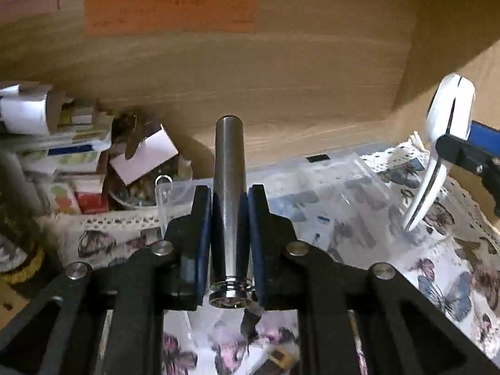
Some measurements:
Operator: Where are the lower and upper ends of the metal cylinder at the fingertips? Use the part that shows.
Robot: (230, 308) and (229, 115)
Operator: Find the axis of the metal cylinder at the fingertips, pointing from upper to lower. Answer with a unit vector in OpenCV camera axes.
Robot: x=0.04, y=0.87, z=-0.48
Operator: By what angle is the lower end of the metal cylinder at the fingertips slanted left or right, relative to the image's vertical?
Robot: 0 degrees.
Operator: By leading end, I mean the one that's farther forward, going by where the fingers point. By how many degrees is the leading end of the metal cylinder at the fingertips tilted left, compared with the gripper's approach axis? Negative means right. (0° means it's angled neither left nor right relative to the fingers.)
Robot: 0
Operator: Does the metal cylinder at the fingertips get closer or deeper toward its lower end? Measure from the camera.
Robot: Closer.
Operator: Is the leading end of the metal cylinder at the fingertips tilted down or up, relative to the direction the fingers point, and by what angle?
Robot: Up by 33 degrees.
